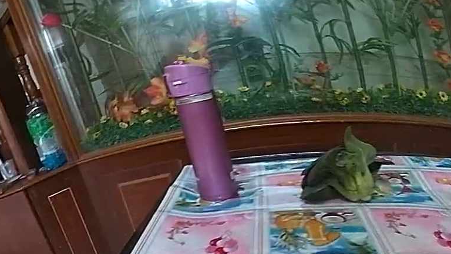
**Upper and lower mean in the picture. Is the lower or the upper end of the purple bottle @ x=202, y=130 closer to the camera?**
The upper end.

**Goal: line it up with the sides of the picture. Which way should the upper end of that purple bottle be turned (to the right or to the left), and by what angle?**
Turn it 16° to the right.

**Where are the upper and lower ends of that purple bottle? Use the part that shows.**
x=181, y=60 and x=220, y=200

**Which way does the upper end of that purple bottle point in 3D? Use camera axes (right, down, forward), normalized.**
x=-0.20, y=-0.96, z=-0.18

